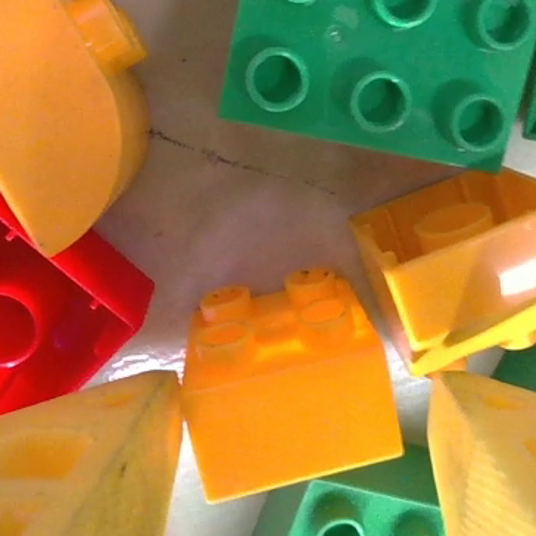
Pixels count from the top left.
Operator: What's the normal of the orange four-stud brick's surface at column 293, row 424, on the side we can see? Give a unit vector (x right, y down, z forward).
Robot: [0.04, 0.29, -0.96]
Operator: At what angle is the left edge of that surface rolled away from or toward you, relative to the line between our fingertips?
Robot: 6 degrees toward me
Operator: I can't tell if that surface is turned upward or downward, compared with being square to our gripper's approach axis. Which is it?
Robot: upward
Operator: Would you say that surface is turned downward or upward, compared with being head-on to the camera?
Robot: downward
